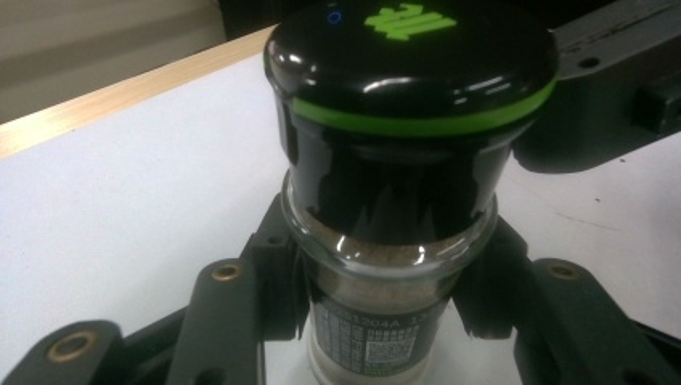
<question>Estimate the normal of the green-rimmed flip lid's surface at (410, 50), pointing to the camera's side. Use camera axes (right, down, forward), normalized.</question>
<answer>(-0.04, -0.67, -0.74)</answer>
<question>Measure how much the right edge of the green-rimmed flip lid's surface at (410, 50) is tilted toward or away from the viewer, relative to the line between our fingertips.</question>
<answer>toward the viewer by 2 degrees</answer>
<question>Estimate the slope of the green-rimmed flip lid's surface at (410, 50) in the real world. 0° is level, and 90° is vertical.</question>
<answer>7 degrees</answer>
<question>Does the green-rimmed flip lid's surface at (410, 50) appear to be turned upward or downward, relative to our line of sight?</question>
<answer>upward</answer>
